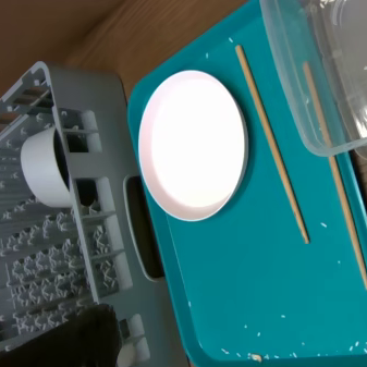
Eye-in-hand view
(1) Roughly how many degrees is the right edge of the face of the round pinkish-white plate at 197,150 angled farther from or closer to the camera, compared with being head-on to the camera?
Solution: 45° closer to the camera.
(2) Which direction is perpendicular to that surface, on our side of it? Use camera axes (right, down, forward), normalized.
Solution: [-0.73, 0.04, -0.68]
